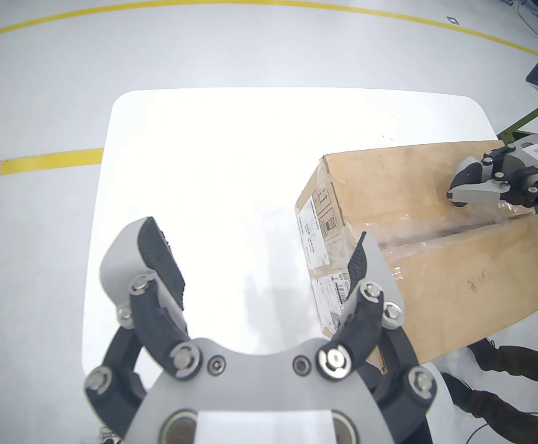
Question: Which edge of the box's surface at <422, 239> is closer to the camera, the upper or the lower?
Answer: the lower edge

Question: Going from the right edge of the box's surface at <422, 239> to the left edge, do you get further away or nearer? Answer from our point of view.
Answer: nearer

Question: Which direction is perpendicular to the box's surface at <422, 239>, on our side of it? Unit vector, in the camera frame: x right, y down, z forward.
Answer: [0.10, -0.30, -0.95]

